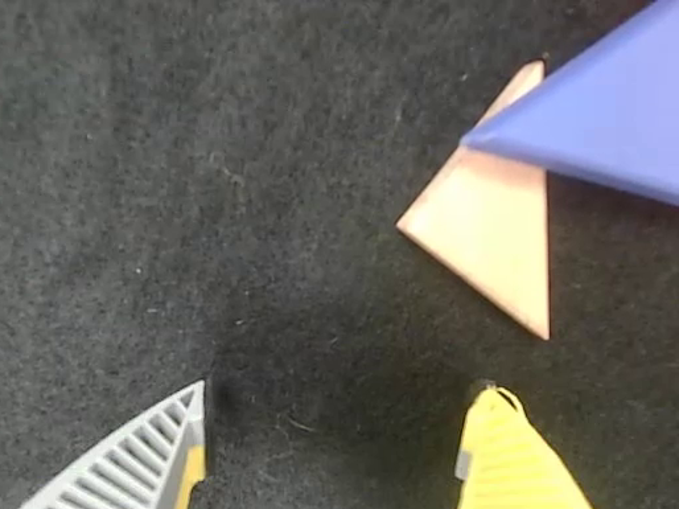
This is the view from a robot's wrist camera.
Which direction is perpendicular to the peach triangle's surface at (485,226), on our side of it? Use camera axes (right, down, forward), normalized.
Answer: (0.11, 0.16, -0.98)
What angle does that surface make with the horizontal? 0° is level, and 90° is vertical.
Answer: 2°
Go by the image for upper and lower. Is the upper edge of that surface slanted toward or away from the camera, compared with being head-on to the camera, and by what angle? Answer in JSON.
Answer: {"direction": "toward", "degrees": 7}
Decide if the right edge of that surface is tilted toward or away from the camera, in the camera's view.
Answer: away
